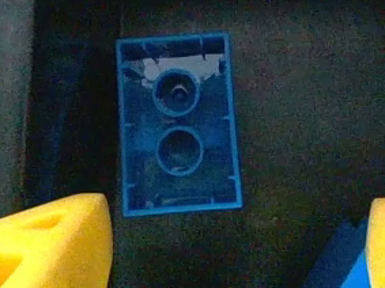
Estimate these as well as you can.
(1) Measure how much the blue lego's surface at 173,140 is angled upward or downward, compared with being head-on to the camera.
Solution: 4 deg downward
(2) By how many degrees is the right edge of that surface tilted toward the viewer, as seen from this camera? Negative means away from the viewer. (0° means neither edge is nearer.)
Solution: 6
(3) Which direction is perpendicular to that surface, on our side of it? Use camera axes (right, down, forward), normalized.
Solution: [-0.06, 0.07, -1.00]
